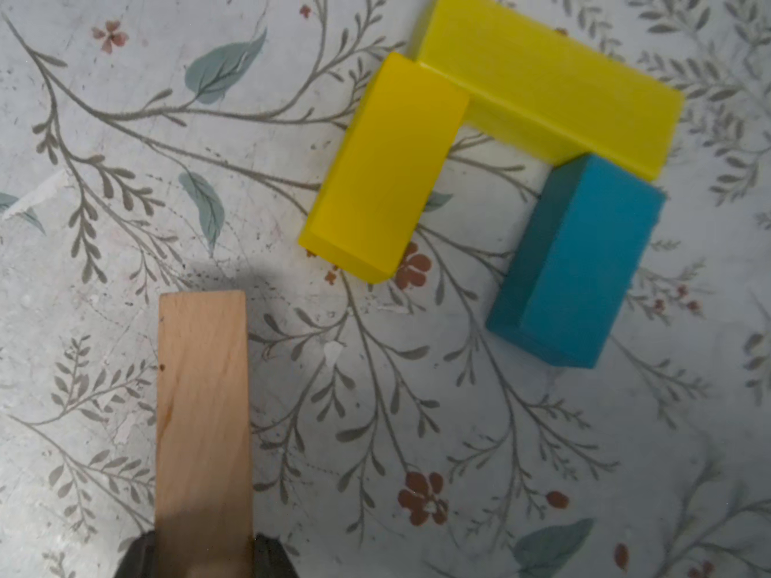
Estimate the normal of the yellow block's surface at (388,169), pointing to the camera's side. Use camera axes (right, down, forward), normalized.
[0.46, -0.13, -0.88]
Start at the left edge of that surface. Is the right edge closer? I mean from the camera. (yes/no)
No.
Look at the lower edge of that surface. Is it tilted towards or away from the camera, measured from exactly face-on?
Towards.
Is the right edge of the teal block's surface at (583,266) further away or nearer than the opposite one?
Further away.
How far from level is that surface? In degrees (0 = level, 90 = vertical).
0°.
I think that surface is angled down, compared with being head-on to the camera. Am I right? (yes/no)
No.
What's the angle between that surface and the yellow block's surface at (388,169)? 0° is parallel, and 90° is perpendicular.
0°.
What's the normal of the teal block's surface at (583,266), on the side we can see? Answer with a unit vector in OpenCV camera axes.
[0.46, -0.12, -0.88]
